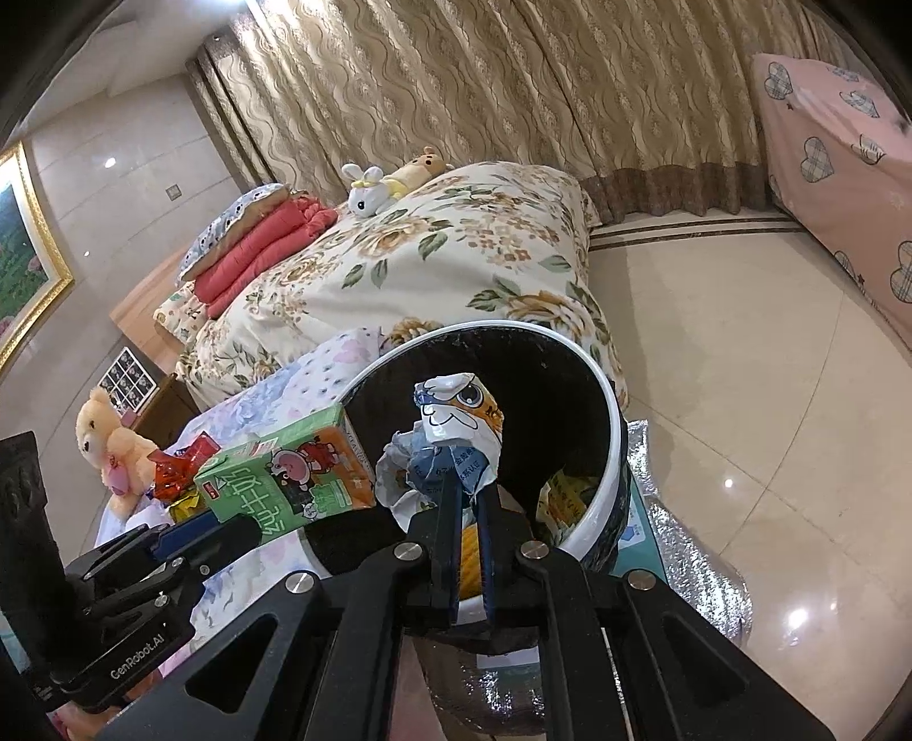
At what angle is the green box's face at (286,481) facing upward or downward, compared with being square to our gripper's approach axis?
Down by 1 deg.

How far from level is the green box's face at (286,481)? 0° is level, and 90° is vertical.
72 deg.

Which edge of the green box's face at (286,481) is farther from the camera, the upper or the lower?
Lower.

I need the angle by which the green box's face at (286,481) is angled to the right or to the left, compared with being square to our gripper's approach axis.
Right by 16 deg.

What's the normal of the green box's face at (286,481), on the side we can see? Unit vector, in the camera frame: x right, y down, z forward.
(0.25, 0.21, -0.94)

